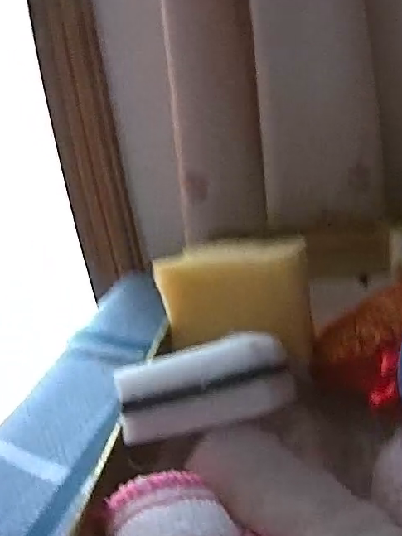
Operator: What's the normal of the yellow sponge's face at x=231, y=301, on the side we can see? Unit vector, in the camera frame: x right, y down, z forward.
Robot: [-0.20, 0.23, -0.95]
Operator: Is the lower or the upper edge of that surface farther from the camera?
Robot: the lower edge
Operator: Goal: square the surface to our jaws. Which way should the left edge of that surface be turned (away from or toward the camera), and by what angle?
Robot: turn it toward the camera by 13 degrees
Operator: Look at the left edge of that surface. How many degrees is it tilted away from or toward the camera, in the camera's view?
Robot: away from the camera by 8 degrees
